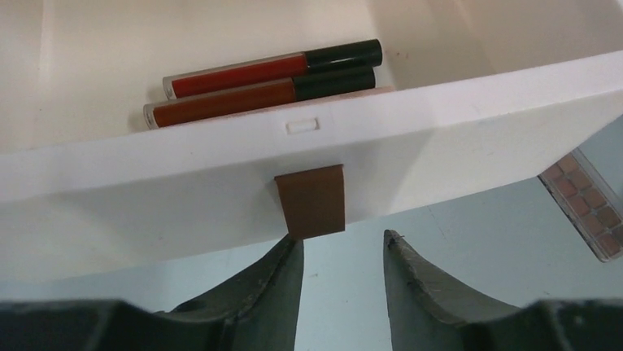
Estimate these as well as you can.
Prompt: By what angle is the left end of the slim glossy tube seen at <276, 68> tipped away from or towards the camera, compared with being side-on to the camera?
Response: 0 degrees.

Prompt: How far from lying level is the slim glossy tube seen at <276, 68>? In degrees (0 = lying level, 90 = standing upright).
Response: 2 degrees.

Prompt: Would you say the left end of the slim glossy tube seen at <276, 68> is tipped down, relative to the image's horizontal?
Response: Yes.

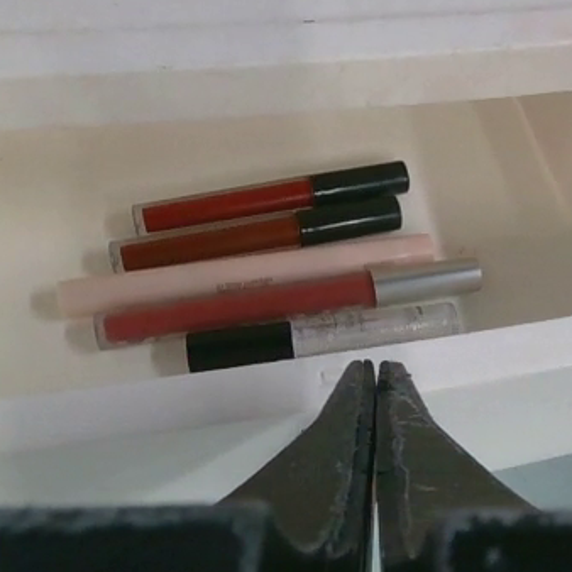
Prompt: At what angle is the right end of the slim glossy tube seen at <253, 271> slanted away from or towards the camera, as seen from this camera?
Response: 2 degrees away.

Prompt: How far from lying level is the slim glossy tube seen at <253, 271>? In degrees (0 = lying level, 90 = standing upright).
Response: 0 degrees.

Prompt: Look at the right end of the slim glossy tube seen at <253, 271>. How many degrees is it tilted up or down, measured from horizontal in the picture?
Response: 9 degrees up.

